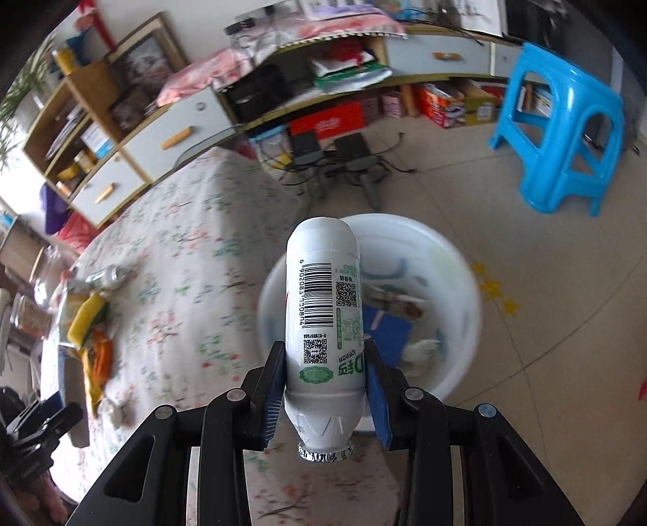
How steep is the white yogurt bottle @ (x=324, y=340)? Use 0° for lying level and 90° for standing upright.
12°.
